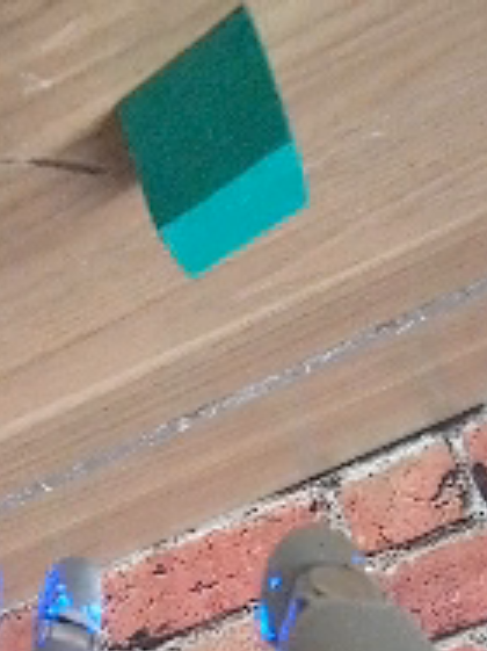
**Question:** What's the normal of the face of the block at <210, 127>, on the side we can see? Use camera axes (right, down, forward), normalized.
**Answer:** x=-0.10, y=-0.25, z=-0.96

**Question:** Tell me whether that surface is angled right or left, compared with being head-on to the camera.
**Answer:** left

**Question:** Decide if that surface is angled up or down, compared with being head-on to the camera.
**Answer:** up

